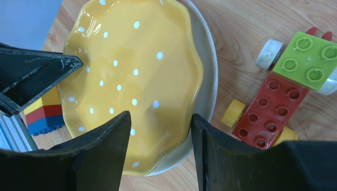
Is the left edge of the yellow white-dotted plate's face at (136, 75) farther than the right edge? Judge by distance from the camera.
yes

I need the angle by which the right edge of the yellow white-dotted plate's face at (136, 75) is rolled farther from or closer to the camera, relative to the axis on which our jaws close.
closer by 31 degrees

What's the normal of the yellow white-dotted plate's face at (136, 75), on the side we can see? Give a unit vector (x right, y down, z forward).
[-0.52, 0.00, -0.85]

